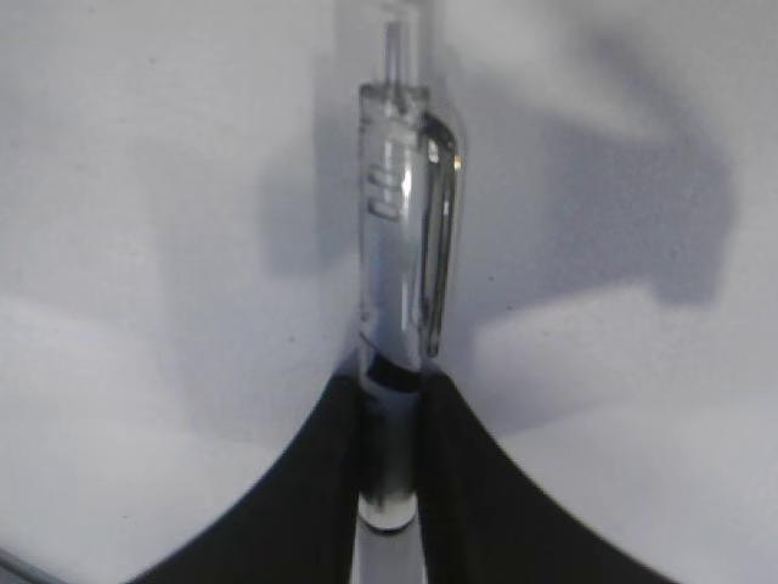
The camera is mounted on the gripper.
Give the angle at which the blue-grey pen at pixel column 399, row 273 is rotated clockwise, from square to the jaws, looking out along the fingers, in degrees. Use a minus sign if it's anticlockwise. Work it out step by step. Ends: upper column 410, row 16; lower column 388, row 531
Axis, lower to upper (right, down, forward): [0.03, -0.93, -0.36]
Fingers: [-0.02, -0.45, 0.89]
Result: 2
